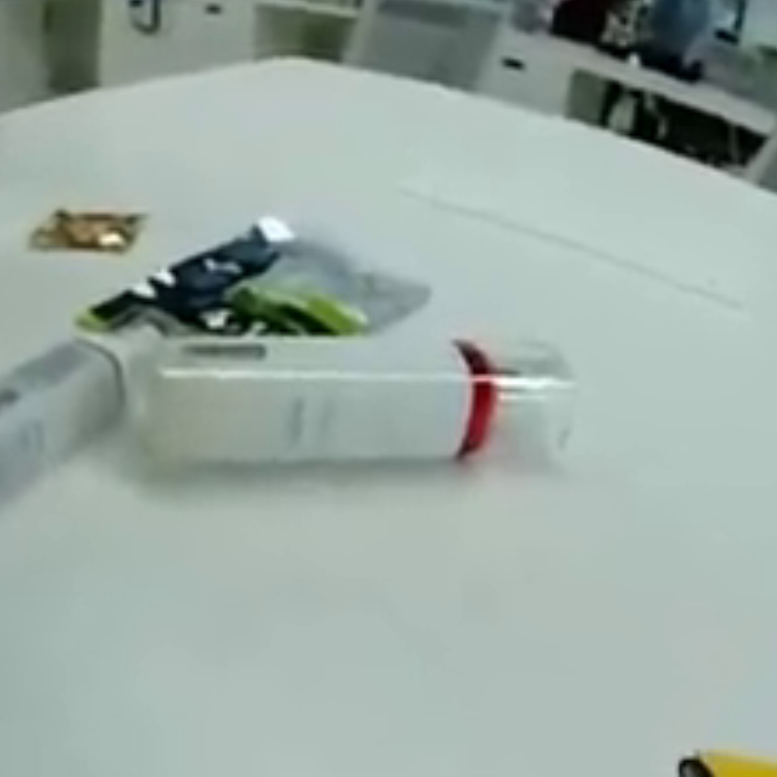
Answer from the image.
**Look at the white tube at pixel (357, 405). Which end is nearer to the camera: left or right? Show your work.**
Ends: right (572, 404); left (141, 406)
Axis, left to right (right, down, forward): x=0.94, y=0.00, z=0.35
Result: left

